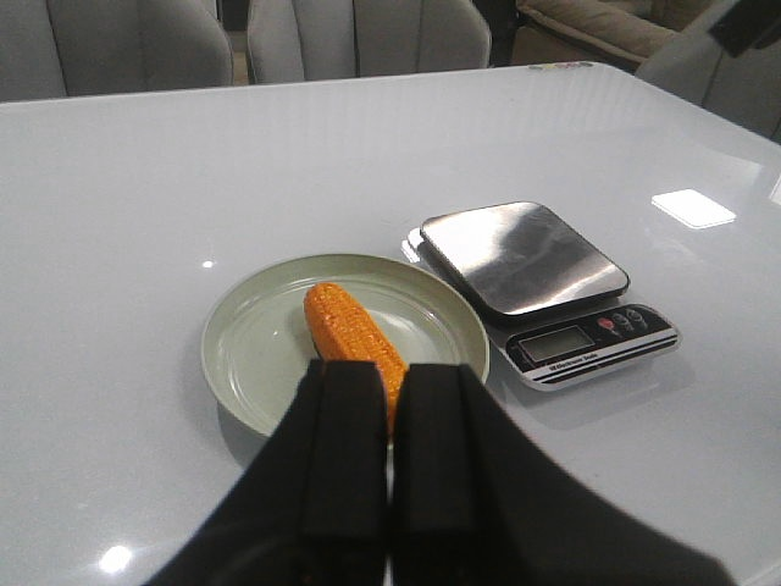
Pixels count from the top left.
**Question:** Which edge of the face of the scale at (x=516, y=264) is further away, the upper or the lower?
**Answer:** Upper

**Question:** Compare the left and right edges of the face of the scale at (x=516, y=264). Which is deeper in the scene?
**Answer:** Right

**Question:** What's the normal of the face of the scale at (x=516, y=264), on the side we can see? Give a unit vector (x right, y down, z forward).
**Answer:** (0.10, -0.77, -0.63)

